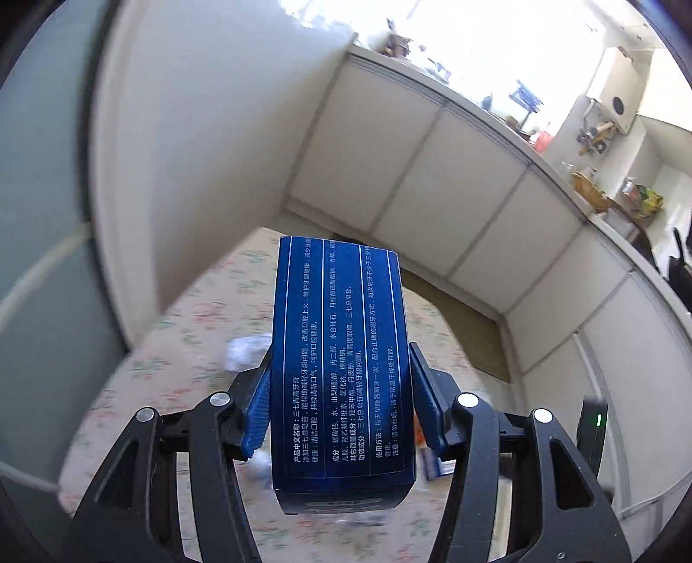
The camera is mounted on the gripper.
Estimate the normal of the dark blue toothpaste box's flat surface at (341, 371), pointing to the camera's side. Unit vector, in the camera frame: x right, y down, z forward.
[0.17, -0.47, -0.86]
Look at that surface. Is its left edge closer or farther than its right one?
Closer
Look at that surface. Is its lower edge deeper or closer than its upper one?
Closer
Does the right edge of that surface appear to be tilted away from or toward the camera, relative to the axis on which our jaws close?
Away from the camera
